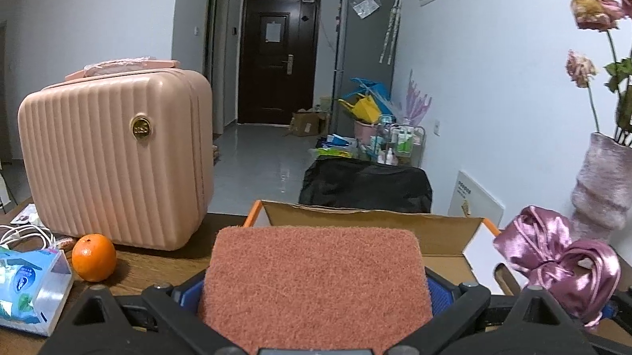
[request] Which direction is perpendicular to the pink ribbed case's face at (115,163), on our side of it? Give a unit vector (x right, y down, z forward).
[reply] x=0.05, y=0.36, z=-0.93
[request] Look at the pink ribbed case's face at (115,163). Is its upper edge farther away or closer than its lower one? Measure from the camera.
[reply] closer
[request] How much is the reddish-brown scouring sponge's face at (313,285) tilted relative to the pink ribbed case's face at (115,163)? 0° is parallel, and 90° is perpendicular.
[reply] 70 degrees
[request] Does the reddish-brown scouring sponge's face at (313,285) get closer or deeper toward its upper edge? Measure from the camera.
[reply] deeper
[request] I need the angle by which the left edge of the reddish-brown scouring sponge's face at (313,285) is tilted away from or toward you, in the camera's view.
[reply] 1 degree toward me
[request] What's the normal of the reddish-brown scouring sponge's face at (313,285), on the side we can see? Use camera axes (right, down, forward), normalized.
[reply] x=0.02, y=-0.75, z=-0.66
